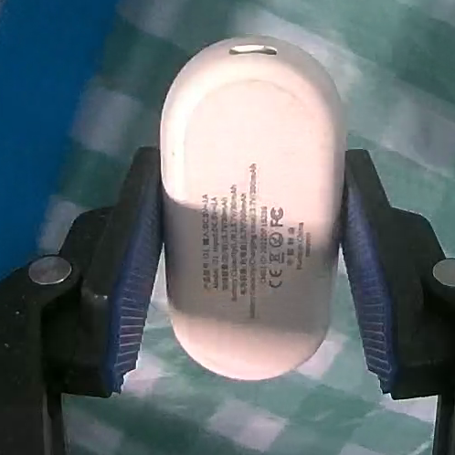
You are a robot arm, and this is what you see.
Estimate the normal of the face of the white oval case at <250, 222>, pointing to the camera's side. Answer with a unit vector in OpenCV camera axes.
[-0.02, 0.43, -0.90]

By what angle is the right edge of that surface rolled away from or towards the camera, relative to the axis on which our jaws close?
Away from the camera by 1°.

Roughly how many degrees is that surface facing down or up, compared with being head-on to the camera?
Down by 25°.

